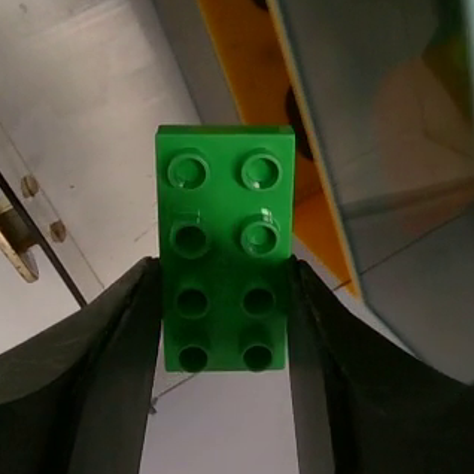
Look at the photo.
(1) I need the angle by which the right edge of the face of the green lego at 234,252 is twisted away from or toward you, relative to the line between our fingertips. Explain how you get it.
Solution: Normal (right, down, forward): (0.03, 0.36, -0.93)
Line between the fingertips: (1.00, 0.01, -0.02)
Result: away from me by 3°
